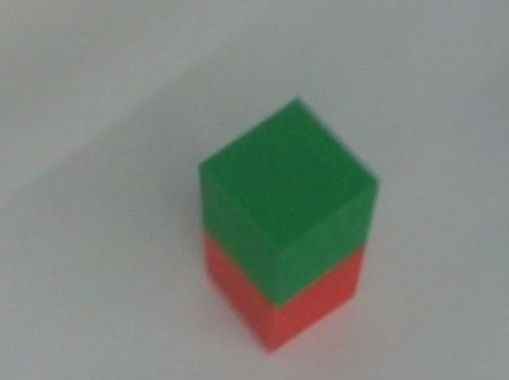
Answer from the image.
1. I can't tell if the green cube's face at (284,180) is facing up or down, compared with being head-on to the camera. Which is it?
Up
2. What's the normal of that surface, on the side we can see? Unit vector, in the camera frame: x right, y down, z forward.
(0.01, -0.40, -0.92)
